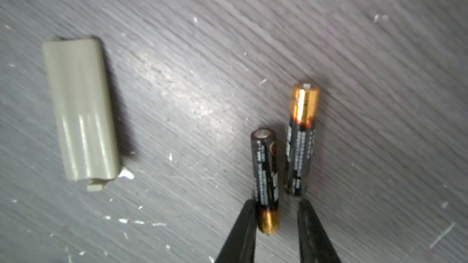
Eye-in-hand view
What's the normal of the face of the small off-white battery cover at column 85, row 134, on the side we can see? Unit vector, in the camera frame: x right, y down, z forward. [-0.22, 0.25, -0.94]
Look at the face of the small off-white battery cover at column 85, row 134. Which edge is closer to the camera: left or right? right
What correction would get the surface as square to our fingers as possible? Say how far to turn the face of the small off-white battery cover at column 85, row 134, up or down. turn it down by 22 degrees
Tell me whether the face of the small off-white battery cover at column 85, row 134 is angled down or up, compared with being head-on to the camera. down
